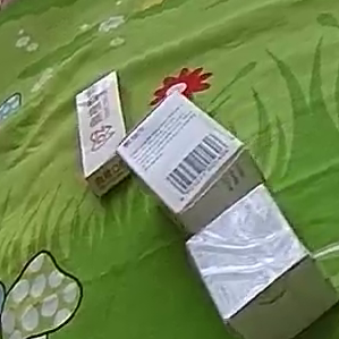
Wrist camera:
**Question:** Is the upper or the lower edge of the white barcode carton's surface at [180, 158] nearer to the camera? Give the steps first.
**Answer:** Normal (right, down, forward): (-0.50, -0.62, -0.60)
Result: Lower.

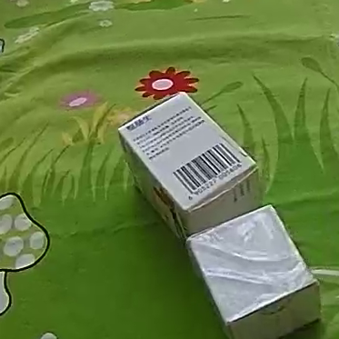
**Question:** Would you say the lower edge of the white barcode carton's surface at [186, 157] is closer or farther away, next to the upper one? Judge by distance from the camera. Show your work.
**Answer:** Normal (right, down, forward): (-0.21, -0.67, -0.72)
Result: Closer.

